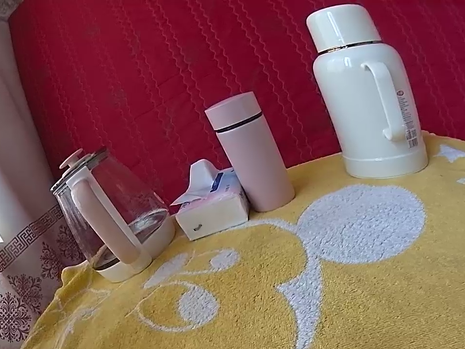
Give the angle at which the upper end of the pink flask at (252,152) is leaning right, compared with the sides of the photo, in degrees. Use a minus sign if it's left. -23
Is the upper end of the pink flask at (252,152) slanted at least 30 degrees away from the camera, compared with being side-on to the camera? no
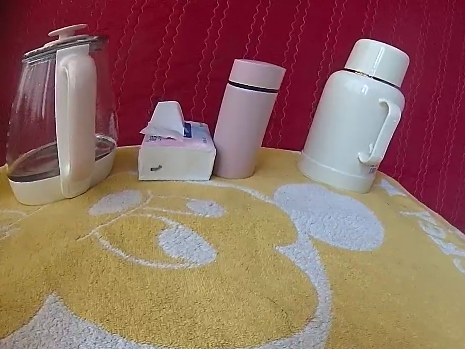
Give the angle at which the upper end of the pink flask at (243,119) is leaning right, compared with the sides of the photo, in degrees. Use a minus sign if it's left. 12
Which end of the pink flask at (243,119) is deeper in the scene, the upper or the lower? the lower end
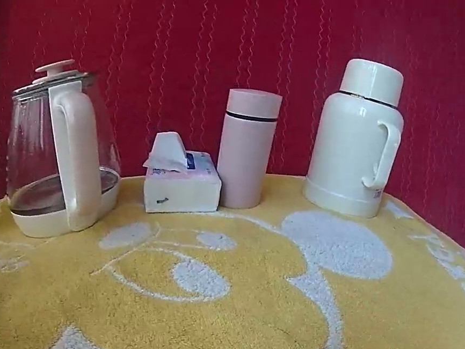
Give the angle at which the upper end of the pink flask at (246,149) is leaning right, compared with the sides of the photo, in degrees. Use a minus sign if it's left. 9
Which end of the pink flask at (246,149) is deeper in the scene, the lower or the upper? the lower end
